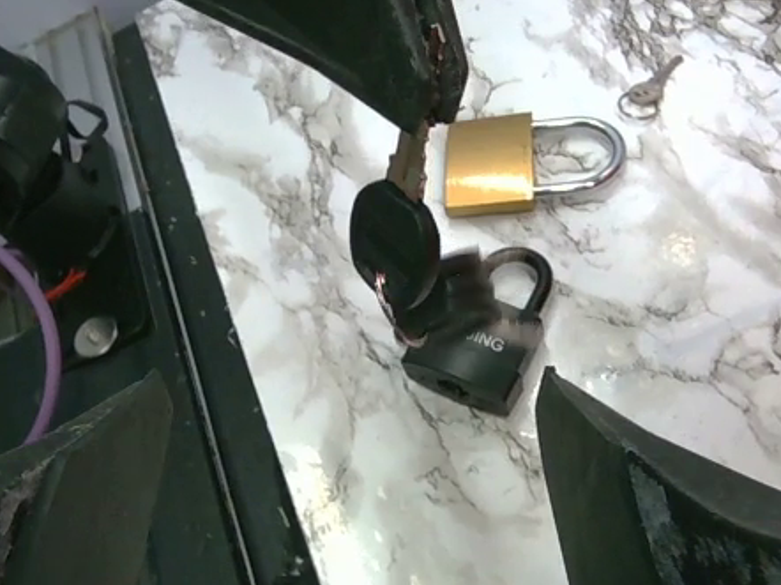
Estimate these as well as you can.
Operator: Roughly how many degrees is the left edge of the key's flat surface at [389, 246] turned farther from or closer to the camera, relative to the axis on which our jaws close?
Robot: 45 degrees farther from the camera
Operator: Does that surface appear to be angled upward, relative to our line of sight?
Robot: no
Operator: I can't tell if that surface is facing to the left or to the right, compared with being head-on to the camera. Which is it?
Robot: to the left
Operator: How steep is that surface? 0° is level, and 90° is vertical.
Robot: 58 degrees
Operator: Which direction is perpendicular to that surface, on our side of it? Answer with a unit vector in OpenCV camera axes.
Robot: x=-0.69, y=0.34, z=-0.64
